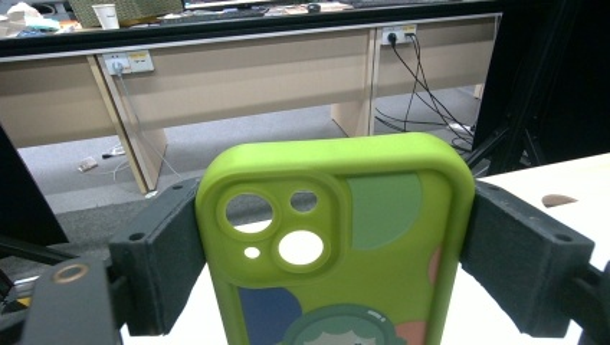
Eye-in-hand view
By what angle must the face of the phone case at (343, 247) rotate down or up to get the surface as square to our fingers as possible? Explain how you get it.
Normal (right, down, forward): [0.04, 0.35, -0.94]
Fingers: [0.00, -0.30, 0.95]
Result: Turn it up by 3°.
